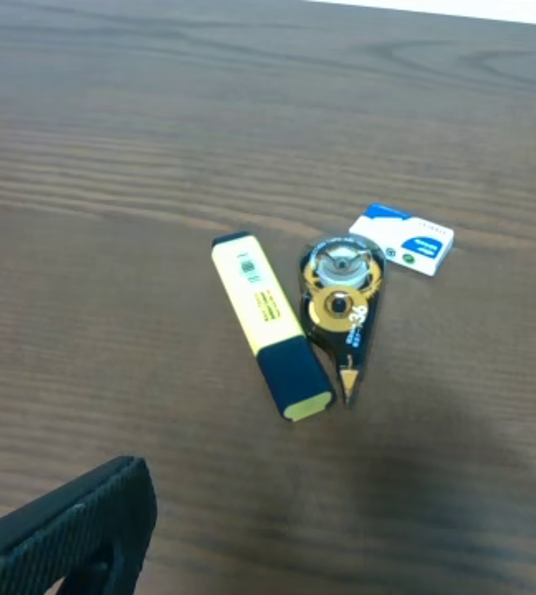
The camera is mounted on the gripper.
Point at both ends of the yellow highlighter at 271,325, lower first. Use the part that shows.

314,414 and 227,234

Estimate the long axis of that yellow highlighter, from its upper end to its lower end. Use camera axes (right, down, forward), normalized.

(0.34, 0.69, -0.64)

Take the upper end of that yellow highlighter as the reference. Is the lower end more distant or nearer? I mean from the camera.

Nearer

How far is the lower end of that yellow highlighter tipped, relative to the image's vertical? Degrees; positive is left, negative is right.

-26

